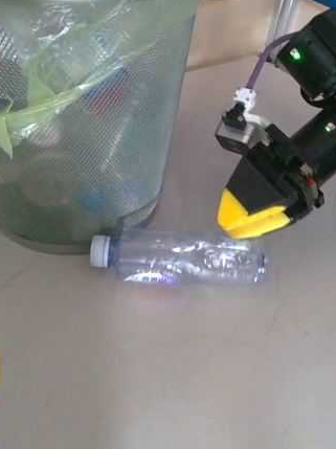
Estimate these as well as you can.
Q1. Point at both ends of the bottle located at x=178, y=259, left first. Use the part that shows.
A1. x=90, y=252 and x=266, y=265

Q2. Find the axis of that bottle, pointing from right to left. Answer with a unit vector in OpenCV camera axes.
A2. (-0.97, -0.10, -0.22)

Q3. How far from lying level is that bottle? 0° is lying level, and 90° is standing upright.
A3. 8°

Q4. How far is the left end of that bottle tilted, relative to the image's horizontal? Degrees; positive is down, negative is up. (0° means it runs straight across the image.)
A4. -4

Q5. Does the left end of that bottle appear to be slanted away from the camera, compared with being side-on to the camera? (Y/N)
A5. N

